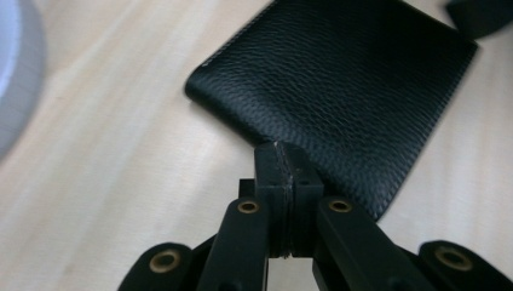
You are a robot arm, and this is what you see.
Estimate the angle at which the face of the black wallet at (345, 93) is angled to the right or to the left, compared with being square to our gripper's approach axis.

to the right by 3 degrees

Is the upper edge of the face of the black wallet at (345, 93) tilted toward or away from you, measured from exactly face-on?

away from me

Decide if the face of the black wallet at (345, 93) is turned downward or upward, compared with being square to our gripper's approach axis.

upward

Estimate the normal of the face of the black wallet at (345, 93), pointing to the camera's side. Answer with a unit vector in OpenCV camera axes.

[0.05, -0.31, -0.95]

